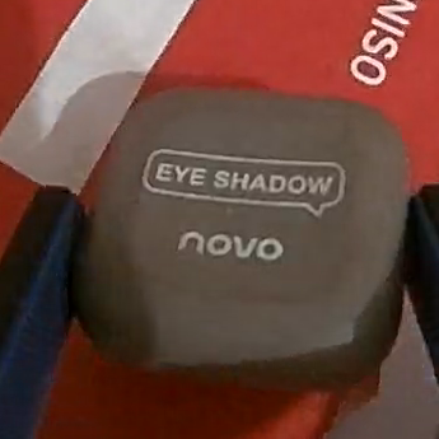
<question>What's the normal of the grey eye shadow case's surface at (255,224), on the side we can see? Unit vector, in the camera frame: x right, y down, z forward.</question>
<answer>x=-0.12, y=-0.40, z=-0.91</answer>
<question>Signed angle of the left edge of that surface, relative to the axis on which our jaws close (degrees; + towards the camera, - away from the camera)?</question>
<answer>-6</answer>
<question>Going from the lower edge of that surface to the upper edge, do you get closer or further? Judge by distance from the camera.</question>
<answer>Further</answer>
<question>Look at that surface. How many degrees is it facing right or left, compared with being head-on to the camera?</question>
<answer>5 degrees left</answer>
